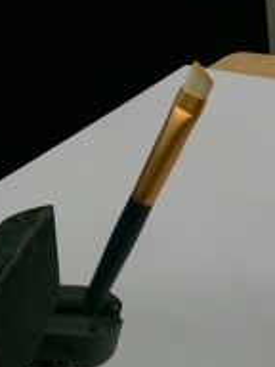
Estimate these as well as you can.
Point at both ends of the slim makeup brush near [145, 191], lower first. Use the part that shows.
[86, 315] and [206, 66]

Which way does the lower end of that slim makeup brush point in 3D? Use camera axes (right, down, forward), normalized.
(-0.37, 0.79, 0.50)

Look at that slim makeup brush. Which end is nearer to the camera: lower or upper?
the upper end

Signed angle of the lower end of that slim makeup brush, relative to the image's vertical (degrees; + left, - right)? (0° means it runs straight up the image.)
26

